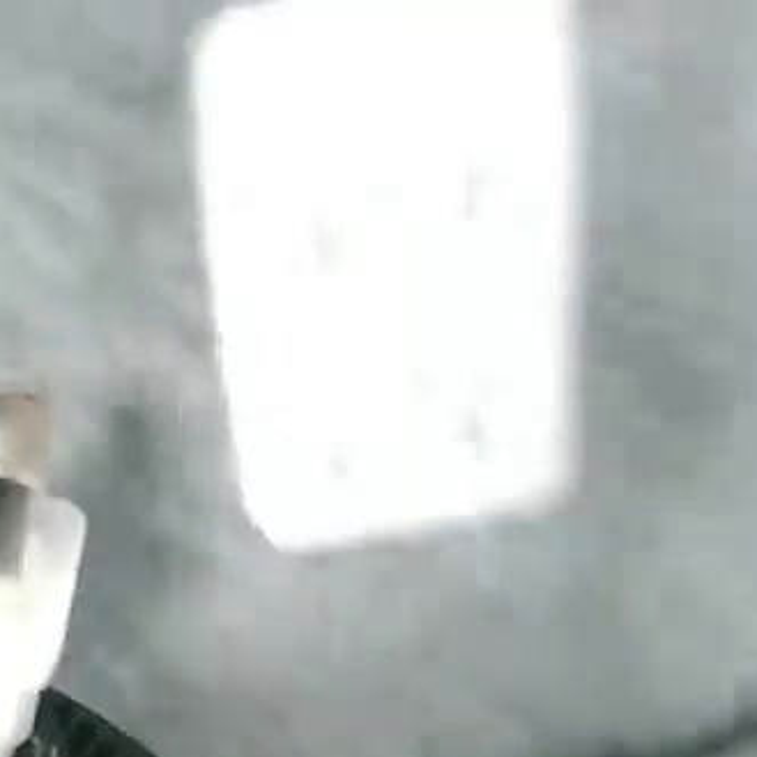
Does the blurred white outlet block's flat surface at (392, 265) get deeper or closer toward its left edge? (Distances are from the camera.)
closer
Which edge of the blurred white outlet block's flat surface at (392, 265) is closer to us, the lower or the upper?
the upper edge
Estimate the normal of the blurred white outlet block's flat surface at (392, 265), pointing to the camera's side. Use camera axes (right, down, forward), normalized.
(0.23, 0.36, -0.91)
